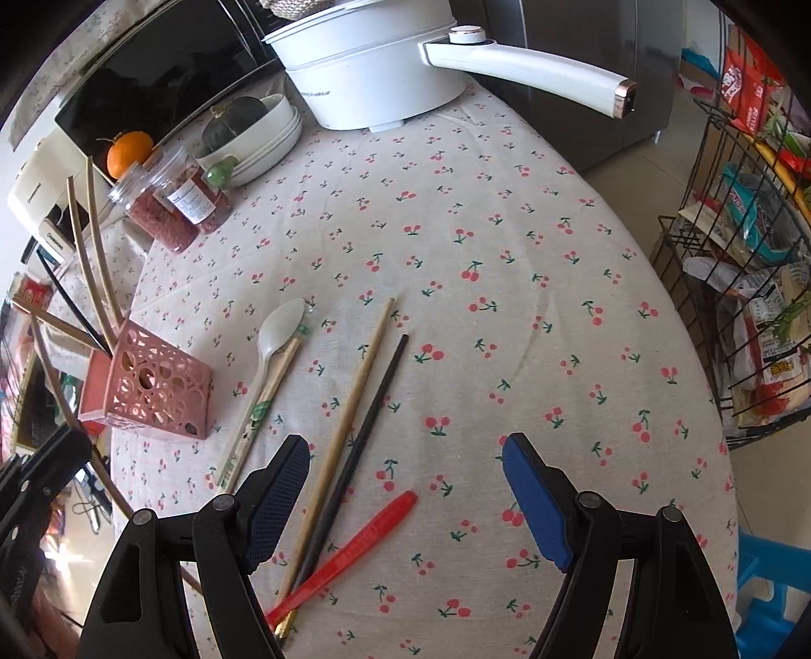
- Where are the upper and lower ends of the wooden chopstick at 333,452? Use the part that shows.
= 393,298 and 282,606
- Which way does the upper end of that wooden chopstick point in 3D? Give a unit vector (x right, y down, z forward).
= [0.33, -0.88, 0.34]
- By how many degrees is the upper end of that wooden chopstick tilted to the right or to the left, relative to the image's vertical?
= 20° to the right.
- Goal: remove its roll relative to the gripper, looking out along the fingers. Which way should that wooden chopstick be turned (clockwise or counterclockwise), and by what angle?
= Turn it 22° counterclockwise.
